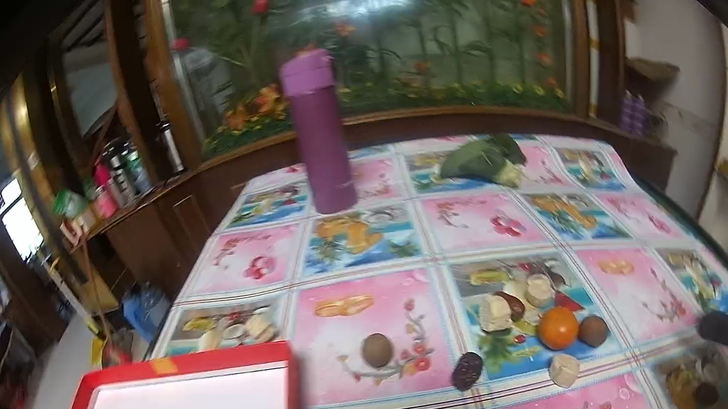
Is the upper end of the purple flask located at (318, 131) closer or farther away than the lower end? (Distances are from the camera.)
Closer
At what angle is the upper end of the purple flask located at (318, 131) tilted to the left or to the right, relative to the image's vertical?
15 degrees left
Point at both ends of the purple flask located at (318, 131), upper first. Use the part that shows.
(298, 53) and (340, 211)
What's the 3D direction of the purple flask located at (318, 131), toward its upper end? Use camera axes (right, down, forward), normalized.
[-0.19, -0.87, -0.45]
